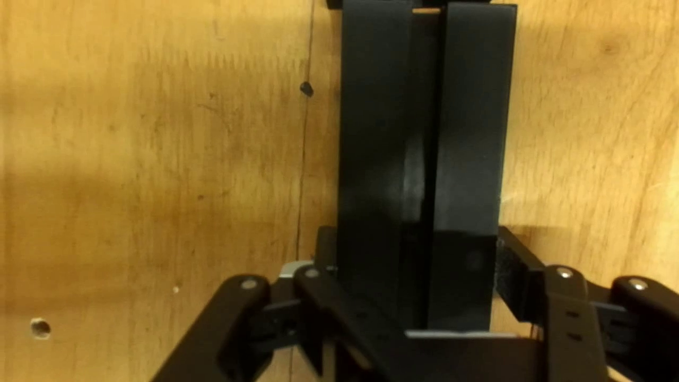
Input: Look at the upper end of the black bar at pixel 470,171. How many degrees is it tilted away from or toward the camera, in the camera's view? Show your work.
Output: Ends: upper 485,0; lower 456,332
Axis, lower to upper (right, down, forward): x=0.04, y=-0.99, z=-0.14
Result: 5° toward the camera
